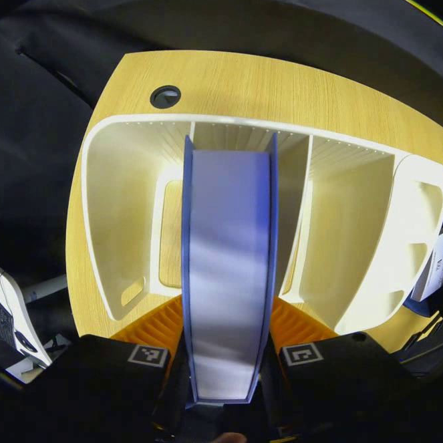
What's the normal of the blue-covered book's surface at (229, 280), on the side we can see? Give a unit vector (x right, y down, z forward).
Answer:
[-0.03, -0.01, -1.00]
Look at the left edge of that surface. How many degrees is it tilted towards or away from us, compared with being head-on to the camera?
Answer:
0°.
